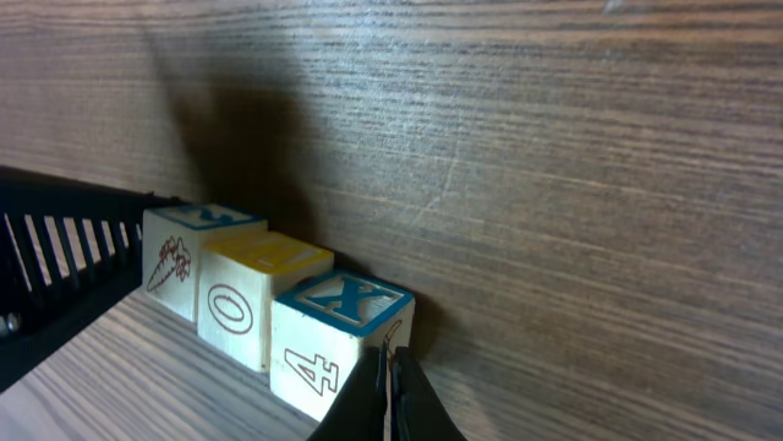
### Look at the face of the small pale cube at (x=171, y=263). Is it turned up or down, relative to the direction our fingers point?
up

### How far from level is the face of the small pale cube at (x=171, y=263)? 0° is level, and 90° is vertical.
3 deg

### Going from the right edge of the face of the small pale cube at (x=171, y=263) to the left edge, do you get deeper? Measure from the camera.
yes

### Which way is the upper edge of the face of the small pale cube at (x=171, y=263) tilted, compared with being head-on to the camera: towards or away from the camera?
towards the camera

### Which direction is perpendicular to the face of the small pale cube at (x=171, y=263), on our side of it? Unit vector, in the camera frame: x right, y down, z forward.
(-0.48, 0.10, -0.87)

